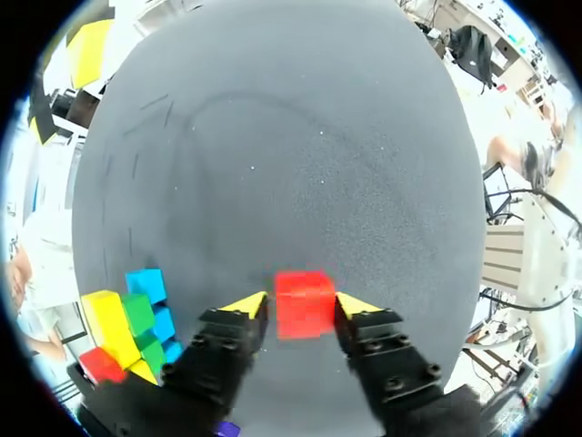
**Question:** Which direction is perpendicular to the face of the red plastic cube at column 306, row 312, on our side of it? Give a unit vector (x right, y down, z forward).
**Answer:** x=0.06, y=0.05, z=-1.00

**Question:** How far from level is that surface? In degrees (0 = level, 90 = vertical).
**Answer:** 11°

